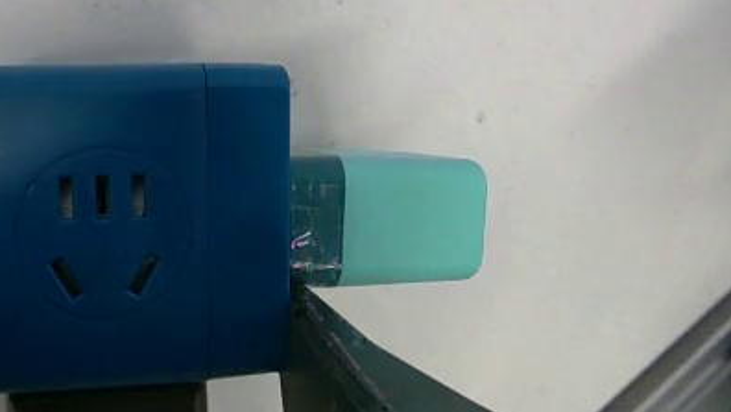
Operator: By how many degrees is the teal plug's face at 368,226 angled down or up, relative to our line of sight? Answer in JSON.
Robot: {"direction": "down", "degrees": 3}
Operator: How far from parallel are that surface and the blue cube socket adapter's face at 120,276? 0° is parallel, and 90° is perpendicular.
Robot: 5 degrees
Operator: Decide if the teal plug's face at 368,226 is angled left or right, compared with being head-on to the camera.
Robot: right
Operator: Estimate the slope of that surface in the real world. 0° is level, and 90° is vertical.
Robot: 13 degrees
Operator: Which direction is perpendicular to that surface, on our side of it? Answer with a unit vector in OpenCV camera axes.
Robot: [0.46, 0.03, -0.89]
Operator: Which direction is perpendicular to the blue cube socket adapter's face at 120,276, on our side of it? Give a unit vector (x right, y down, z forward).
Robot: [0.48, 0.11, -0.87]
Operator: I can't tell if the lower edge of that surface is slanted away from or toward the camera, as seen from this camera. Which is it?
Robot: away
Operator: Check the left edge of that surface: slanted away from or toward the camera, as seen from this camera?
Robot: toward
